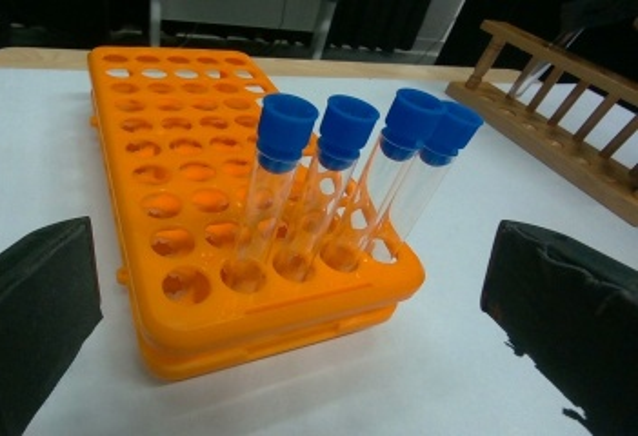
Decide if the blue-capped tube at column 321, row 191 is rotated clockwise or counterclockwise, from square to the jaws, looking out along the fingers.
clockwise
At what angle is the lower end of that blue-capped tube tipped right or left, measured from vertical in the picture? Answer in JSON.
{"direction": "left", "degrees": 21}
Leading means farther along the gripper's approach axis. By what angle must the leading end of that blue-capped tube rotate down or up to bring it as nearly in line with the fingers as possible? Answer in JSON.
{"turn": "up", "degrees": 64}
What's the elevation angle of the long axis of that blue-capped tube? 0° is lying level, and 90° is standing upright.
89°
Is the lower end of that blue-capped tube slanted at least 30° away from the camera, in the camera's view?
yes
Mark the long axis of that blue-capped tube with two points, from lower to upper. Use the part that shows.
column 287, row 278 and column 357, row 99
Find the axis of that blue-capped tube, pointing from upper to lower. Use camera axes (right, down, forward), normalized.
(-0.29, 0.71, 0.64)
